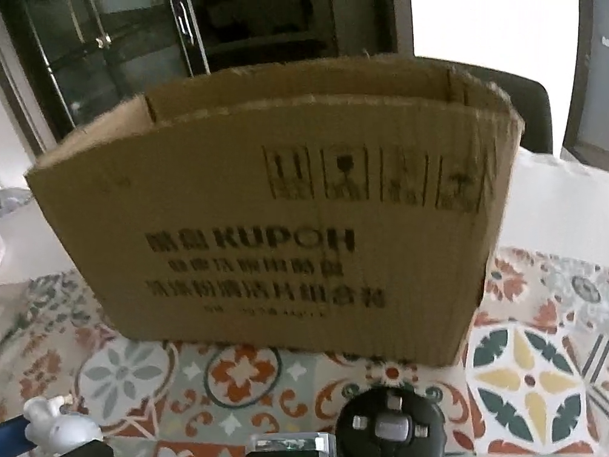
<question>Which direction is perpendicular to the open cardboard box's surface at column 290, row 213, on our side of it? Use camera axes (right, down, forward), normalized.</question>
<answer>(-0.19, 0.57, -0.80)</answer>
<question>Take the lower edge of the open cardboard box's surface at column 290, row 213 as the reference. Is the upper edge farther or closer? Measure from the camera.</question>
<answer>closer</answer>
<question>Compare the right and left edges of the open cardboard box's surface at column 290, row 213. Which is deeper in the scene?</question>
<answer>left</answer>
